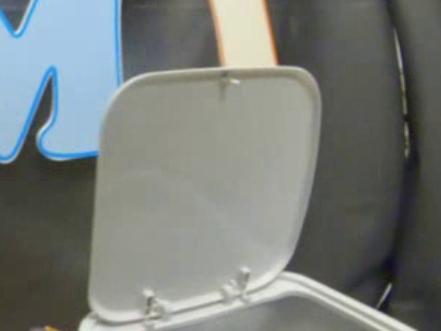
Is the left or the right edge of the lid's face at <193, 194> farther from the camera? Right
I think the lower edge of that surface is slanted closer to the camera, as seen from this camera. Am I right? No
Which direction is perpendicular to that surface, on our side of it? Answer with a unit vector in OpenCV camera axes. [0.63, 0.21, -0.75]
